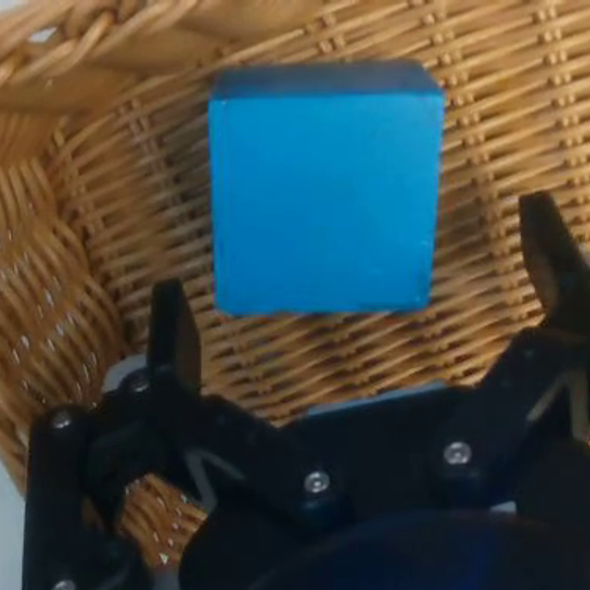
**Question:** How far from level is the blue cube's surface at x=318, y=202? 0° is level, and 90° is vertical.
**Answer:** 4 degrees.

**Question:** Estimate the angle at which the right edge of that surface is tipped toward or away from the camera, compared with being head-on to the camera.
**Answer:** Away from the camera by 1 degree.

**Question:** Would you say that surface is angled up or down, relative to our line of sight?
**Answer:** Down.

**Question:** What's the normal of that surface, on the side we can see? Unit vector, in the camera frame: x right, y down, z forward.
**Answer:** (0.00, 0.37, -0.93)

